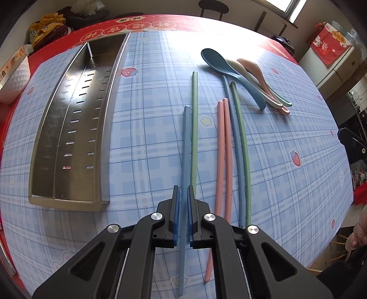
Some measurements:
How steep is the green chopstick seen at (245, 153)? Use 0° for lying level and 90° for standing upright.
1°.
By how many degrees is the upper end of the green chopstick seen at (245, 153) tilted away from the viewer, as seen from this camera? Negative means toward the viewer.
23
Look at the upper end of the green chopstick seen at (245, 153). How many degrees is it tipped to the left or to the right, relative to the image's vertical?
6° left.
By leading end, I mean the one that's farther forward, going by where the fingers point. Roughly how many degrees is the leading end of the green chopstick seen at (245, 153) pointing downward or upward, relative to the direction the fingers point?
56° up.
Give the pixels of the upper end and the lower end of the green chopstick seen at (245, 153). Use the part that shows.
(231, 81) and (248, 226)
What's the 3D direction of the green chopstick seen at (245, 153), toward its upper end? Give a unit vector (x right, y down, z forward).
x=0.03, y=-0.94, z=0.35
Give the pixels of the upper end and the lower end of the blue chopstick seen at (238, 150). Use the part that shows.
(224, 74) and (241, 227)
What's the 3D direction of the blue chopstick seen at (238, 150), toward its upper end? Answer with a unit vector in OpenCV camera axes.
x=0.02, y=-0.94, z=0.35
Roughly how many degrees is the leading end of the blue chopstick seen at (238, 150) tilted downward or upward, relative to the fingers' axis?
55° up.
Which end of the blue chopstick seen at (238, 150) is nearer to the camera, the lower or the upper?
Lower.
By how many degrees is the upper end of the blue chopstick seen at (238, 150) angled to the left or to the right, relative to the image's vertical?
7° left.
